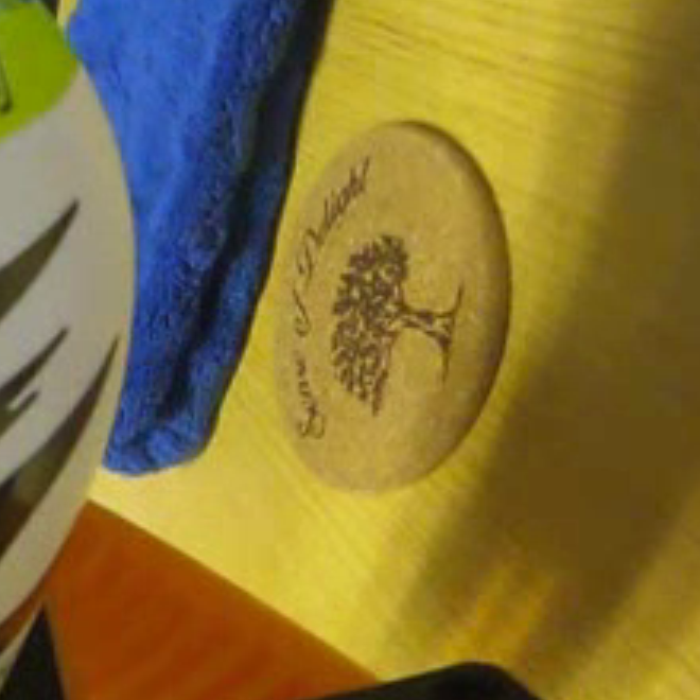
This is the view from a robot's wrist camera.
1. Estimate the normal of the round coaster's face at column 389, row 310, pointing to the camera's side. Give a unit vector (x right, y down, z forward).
[-0.86, 0.04, -0.52]
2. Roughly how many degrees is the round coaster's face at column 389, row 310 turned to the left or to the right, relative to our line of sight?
57° left
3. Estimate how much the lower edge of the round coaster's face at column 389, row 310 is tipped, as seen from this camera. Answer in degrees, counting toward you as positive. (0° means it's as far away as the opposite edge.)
-4
